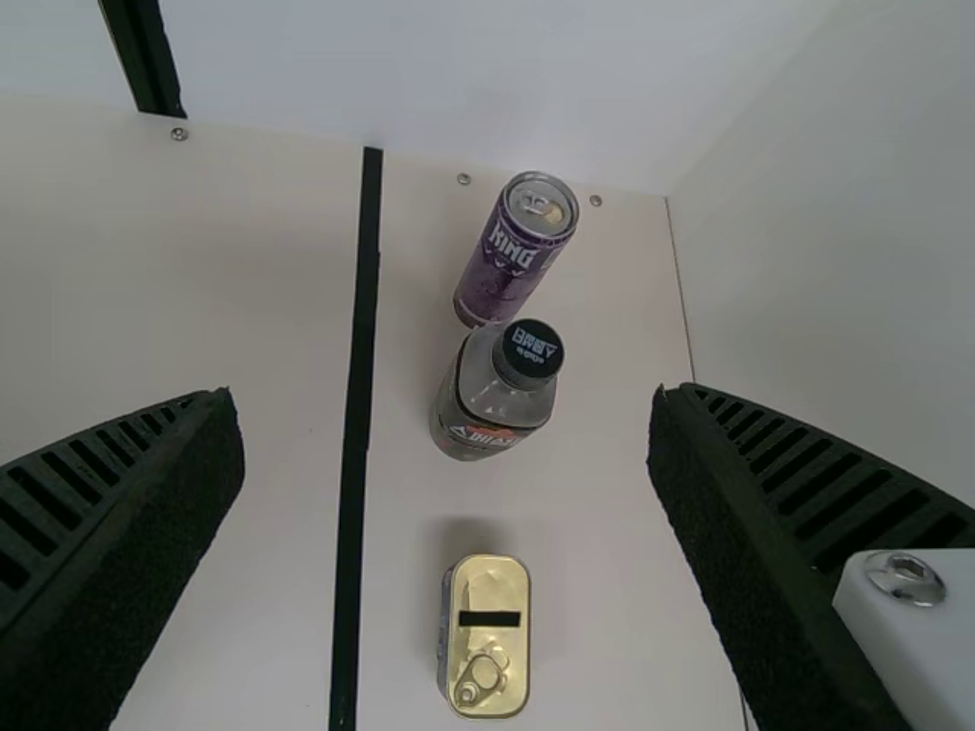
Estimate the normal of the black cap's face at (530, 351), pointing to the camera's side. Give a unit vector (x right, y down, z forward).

(0.23, -0.32, -0.92)

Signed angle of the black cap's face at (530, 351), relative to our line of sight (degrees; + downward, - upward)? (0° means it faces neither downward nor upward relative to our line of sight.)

-21

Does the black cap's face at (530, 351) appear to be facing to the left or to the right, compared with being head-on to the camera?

to the right

